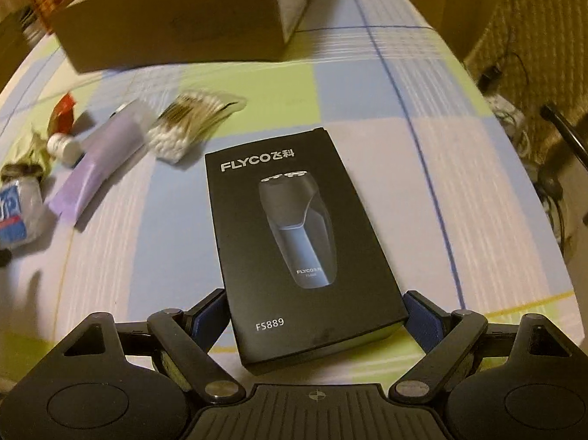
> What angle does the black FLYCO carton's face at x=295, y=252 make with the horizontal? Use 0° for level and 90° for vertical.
3 deg
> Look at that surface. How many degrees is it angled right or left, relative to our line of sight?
4 deg left
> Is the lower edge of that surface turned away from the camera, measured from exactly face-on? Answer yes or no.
No
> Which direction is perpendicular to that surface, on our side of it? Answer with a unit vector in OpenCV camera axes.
[-0.06, -0.50, -0.86]
